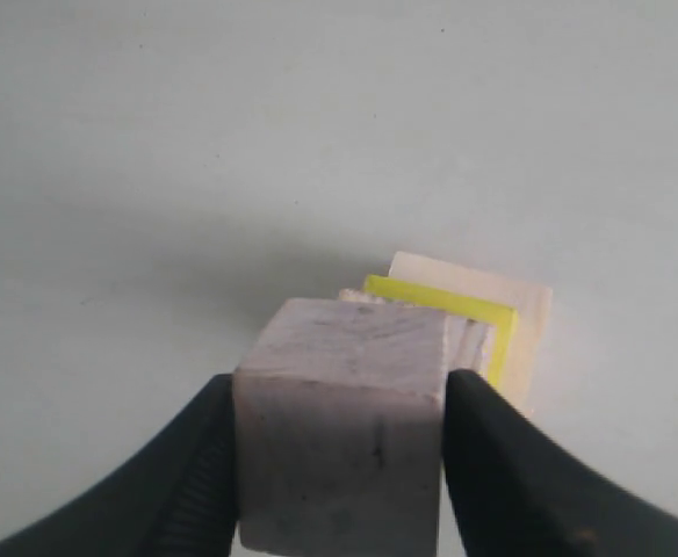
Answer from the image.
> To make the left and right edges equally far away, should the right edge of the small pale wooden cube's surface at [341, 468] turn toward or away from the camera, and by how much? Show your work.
Normal (right, down, forward): (-0.20, 0.27, -0.94)
Result: Turn it 14° away from the camera.
